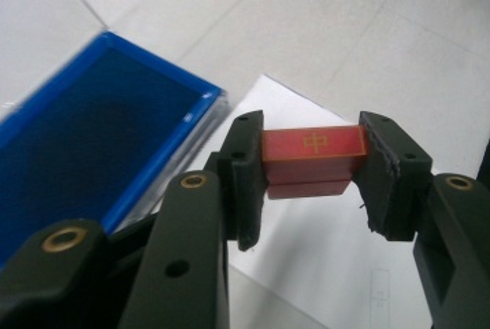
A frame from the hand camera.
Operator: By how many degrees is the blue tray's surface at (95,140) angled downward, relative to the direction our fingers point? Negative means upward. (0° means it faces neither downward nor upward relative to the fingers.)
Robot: -40
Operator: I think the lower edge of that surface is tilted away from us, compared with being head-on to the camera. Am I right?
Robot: nope
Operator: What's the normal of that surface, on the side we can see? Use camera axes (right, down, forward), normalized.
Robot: x=-0.05, y=-0.39, z=-0.92
